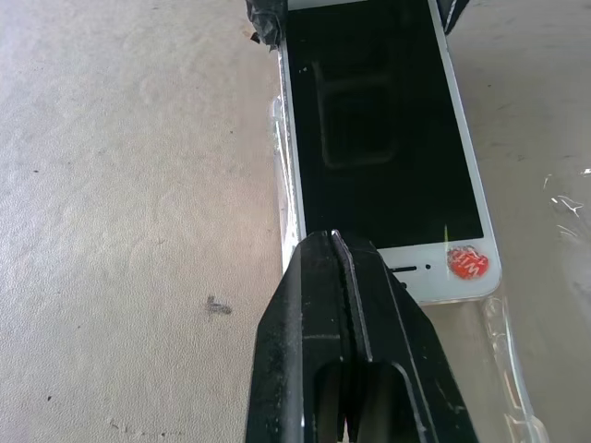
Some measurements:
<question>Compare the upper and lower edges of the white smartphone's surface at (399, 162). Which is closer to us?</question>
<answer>the lower edge</answer>
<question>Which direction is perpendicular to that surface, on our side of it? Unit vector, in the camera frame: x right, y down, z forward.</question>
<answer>(-0.12, -0.26, -0.96)</answer>
